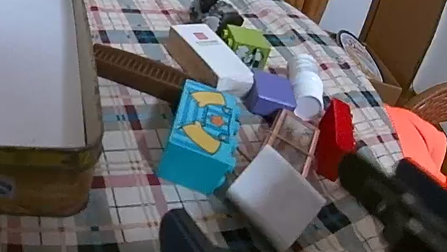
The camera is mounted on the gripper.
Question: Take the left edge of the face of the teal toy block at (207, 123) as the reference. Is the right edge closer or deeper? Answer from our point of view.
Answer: deeper

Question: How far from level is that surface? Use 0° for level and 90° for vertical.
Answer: 1°

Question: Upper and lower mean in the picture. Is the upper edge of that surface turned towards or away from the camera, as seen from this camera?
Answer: away

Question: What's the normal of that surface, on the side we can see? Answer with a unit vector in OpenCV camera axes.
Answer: [0.36, -0.69, -0.63]

